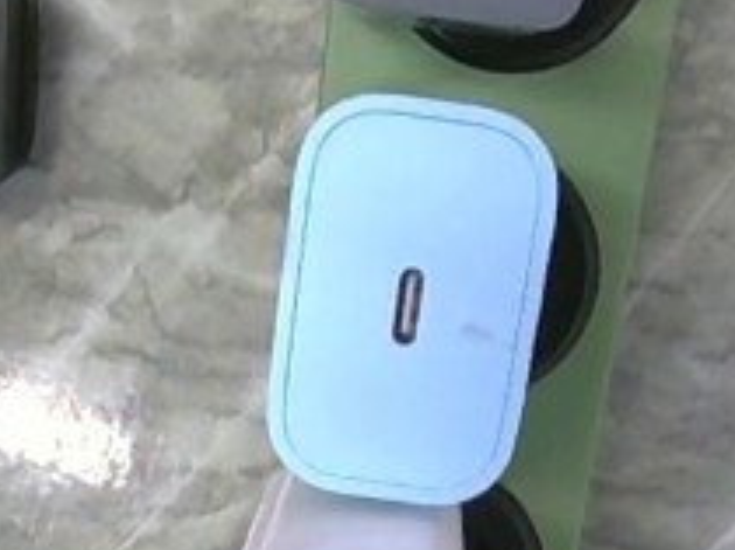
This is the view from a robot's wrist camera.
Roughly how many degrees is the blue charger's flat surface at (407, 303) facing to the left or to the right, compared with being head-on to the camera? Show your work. Normal (right, down, forward): (-0.04, 0.10, -0.99)
Result: 1 degree left
